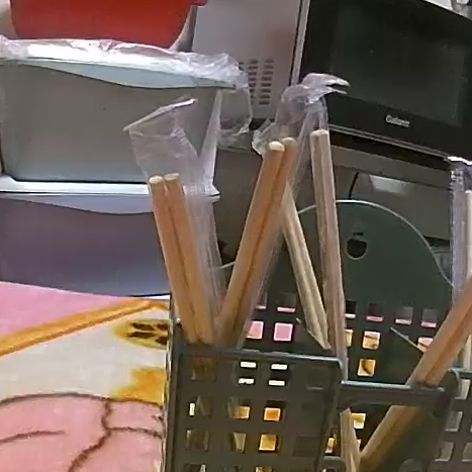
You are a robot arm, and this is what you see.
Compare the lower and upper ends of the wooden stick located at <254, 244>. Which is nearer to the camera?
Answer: upper
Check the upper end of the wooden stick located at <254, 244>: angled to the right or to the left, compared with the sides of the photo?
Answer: right
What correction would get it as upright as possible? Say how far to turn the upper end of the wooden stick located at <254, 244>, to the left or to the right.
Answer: turn it 7° left
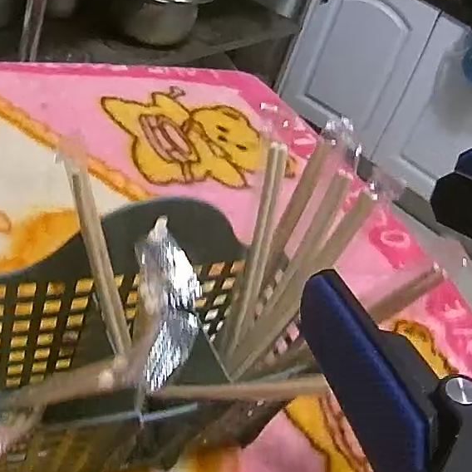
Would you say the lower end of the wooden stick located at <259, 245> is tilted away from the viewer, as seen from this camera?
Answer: yes
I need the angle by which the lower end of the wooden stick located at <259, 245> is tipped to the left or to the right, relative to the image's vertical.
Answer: 13° left
